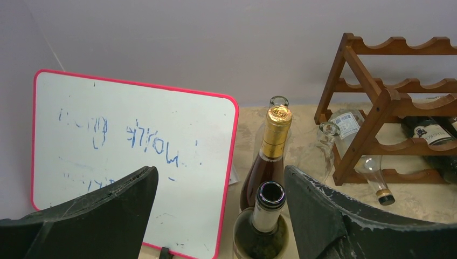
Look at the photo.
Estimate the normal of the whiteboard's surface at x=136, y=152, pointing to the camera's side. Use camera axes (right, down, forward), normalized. (-0.24, 0.10, -0.97)
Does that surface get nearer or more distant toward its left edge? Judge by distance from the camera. more distant
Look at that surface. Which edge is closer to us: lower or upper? upper
